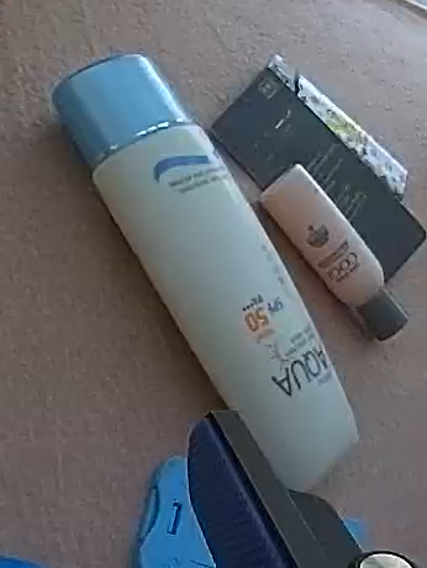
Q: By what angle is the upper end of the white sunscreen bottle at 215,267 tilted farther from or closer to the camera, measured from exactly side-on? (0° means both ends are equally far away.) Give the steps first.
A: Ends: upper 88,63; lower 331,476
Axis, lower to upper (right, down, forward): (-0.51, -0.86, 0.03)
Result: Farther from the camera by 3 degrees
